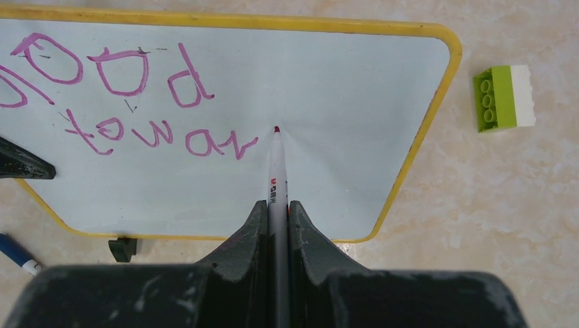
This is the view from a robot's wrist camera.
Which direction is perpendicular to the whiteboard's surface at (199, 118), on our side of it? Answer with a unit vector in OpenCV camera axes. x=-0.01, y=0.72, z=-0.69
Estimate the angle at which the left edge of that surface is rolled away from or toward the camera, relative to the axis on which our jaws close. 1 degree away from the camera
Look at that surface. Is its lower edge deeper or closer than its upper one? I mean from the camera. Deeper
